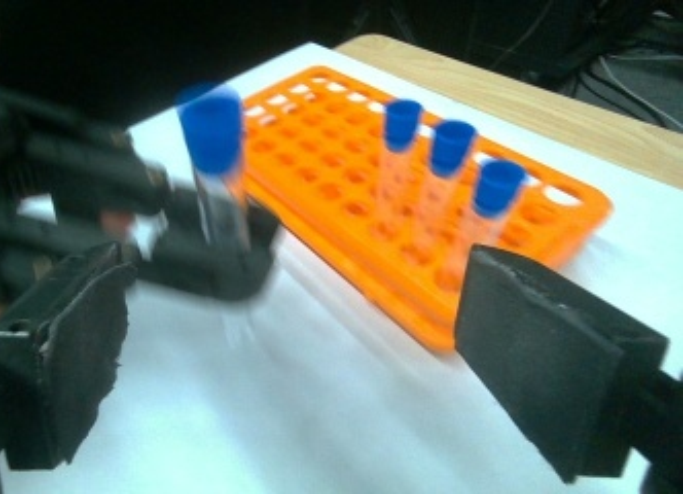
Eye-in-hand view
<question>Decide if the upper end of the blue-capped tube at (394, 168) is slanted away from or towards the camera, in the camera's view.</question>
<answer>towards</answer>
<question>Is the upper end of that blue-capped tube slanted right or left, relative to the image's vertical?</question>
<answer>right</answer>
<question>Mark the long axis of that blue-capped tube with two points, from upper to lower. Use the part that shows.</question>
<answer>(404, 99) and (385, 233)</answer>
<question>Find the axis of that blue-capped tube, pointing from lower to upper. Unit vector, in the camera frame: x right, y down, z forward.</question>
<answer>[0.02, -0.62, -0.79]</answer>
